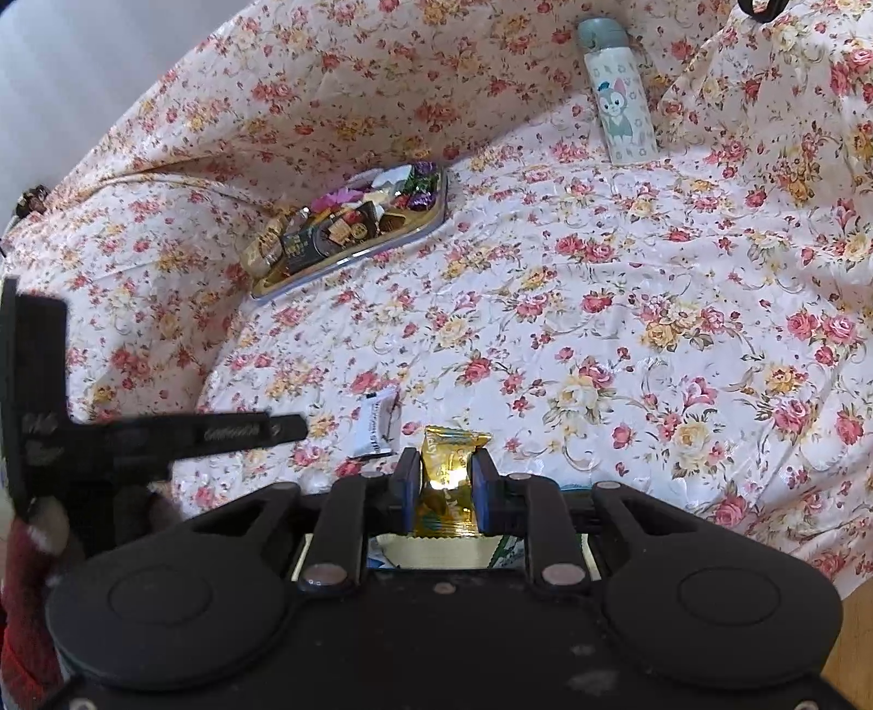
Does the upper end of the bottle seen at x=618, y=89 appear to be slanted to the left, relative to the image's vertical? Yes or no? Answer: Yes
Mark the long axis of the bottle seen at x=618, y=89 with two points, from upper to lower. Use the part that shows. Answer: x=596, y=15 and x=635, y=164
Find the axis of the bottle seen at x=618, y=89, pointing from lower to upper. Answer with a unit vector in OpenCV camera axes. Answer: x=-0.29, y=-0.83, z=-0.47
